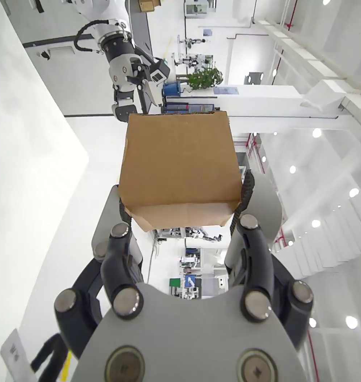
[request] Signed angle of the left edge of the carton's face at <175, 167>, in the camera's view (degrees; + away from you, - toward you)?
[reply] 6
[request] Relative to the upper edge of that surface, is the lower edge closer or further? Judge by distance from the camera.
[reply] Closer.
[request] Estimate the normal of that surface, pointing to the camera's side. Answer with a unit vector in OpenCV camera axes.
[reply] [-0.06, -0.37, -0.93]
